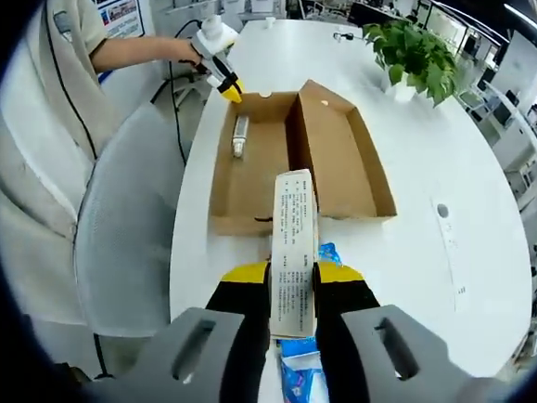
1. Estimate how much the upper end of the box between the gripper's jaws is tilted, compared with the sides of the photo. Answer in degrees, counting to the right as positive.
3
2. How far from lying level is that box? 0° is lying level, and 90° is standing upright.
2 degrees
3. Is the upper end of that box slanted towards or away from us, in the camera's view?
away from us
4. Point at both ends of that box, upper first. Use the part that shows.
[296, 169] and [288, 338]
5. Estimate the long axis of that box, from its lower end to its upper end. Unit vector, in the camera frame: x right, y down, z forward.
x=0.10, y=-0.89, z=0.45
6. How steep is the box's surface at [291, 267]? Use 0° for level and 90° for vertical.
17 degrees
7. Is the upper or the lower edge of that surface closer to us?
the lower edge
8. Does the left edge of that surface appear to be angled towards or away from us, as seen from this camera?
away from us
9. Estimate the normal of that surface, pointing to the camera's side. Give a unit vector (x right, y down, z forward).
x=-0.33, y=-0.47, z=-0.82
